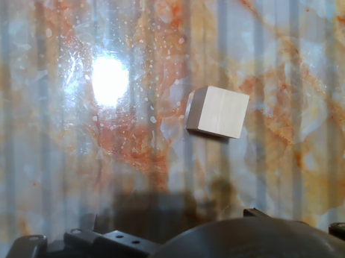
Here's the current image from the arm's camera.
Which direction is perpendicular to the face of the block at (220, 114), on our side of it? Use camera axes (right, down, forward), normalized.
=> x=0.20, y=-0.01, z=-0.98
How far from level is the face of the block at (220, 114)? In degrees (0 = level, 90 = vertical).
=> 1°.
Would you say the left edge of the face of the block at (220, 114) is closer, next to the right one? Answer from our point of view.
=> Yes.
